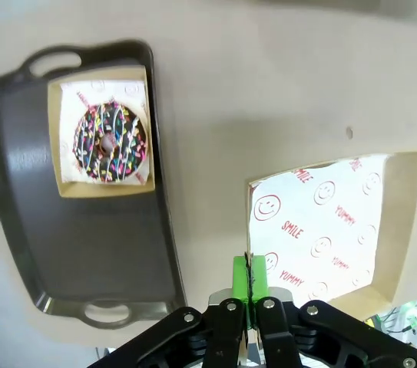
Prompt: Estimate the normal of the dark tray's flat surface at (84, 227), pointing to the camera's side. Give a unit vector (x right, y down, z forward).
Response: [-0.01, 0.26, -0.97]

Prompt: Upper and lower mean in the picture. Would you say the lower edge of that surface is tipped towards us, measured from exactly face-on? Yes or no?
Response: no

